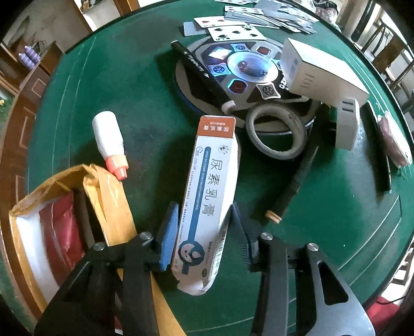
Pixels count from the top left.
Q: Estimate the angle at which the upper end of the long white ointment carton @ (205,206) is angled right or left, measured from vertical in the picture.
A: 10° right
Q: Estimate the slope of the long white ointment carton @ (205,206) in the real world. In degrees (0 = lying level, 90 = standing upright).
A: 1°
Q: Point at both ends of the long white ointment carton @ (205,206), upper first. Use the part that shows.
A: (221,115) and (188,295)
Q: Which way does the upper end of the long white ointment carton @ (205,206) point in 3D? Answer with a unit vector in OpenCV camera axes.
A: [0.17, -0.96, 0.24]
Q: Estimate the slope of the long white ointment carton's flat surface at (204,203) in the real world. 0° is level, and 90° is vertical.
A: 10°
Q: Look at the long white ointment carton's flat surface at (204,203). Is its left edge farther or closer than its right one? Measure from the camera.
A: farther
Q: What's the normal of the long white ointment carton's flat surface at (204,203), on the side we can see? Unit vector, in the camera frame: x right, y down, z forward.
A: [-0.22, -0.27, -0.94]
